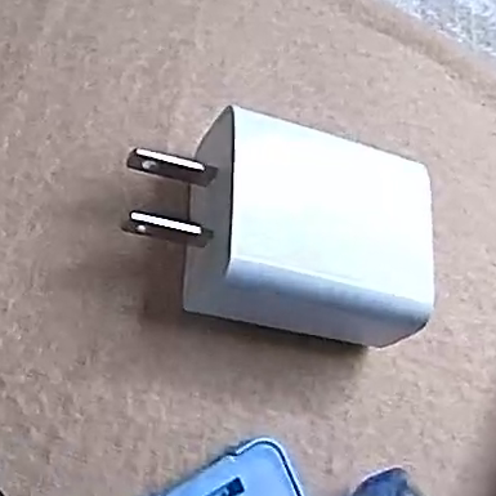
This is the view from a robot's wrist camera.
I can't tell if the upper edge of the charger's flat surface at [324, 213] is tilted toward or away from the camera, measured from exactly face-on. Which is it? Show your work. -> Normal (right, down, forward): (0.44, -0.33, -0.84)
Result: Away from the camera
